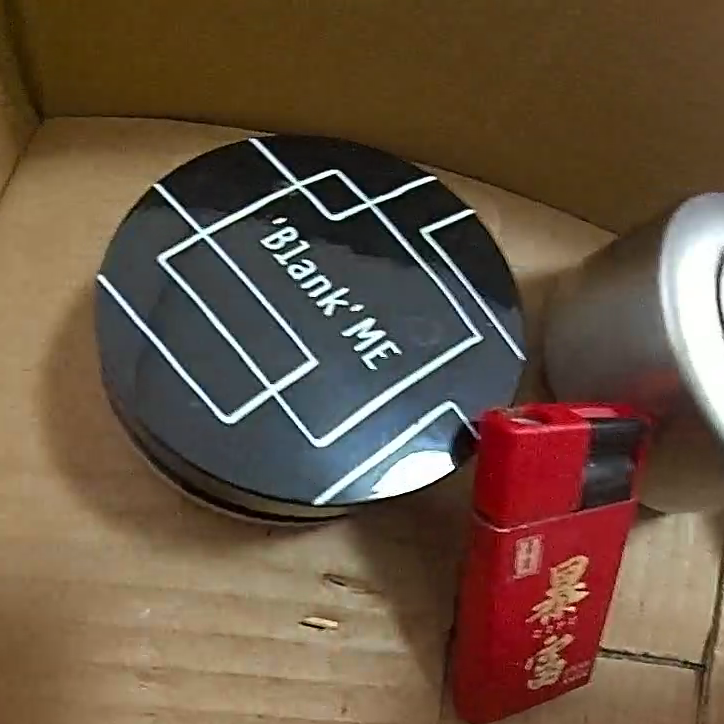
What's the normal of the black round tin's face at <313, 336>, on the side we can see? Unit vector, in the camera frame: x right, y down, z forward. [0.25, -0.28, -0.93]
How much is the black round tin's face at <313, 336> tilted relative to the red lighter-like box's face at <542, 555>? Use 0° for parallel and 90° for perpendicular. 25°
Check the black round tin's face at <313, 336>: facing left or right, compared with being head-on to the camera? Right
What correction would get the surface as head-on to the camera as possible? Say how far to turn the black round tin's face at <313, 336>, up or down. Turn it down by 19°
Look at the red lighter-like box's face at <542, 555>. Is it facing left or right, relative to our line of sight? Right
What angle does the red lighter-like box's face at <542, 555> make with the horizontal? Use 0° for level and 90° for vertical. 27°
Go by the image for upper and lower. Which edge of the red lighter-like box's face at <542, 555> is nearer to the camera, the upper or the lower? The upper edge
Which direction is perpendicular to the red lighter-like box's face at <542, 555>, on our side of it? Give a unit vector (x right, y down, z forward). [0.36, 0.14, -0.92]
